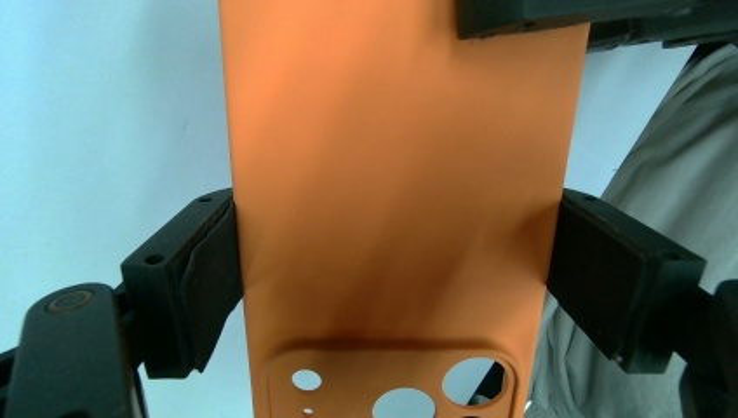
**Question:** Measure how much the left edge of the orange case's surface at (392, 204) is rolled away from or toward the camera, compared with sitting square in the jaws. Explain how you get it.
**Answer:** Normal (right, down, forward): (0.01, 0.27, -0.96)
Line between the fingertips: (1.00, 0.01, 0.00)
Result: 0°

